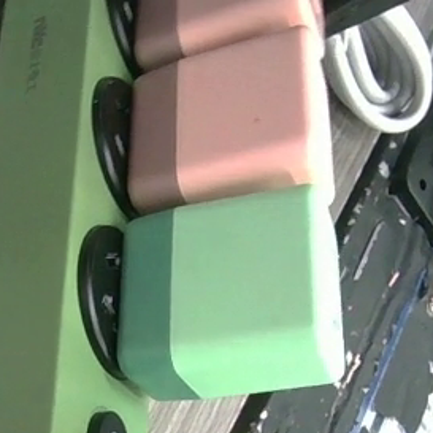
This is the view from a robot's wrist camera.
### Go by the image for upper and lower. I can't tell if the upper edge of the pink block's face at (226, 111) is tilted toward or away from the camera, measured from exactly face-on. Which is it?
away

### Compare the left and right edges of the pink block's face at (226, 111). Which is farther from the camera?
left

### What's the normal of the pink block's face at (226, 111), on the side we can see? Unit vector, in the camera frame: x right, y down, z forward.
x=-0.21, y=-0.53, z=-0.82

